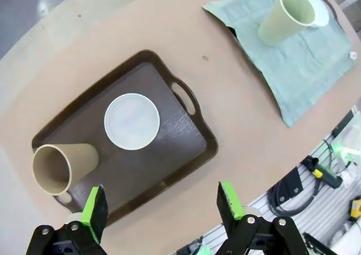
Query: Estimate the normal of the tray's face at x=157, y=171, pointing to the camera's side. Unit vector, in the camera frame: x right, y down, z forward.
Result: x=0.03, y=0.00, z=-1.00
